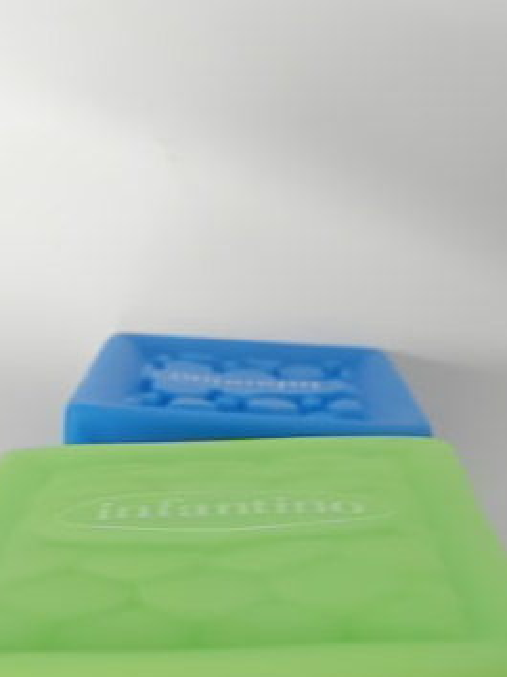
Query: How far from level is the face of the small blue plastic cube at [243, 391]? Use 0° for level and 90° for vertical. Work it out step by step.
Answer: Normal (right, down, forward): [0.07, -0.98, -0.21]
Up: [0.00, 0.19, -0.98]
Result: 89°
